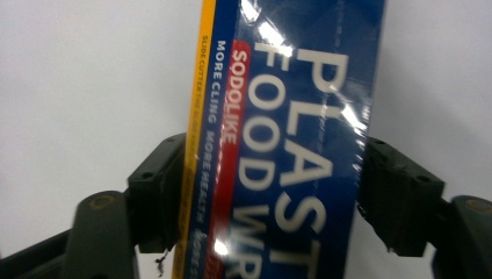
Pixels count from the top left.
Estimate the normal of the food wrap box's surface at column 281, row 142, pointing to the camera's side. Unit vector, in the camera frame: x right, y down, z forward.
[-0.14, 0.03, -0.99]
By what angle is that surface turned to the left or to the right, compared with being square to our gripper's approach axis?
9° to the left
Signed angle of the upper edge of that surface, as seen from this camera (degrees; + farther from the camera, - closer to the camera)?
-2
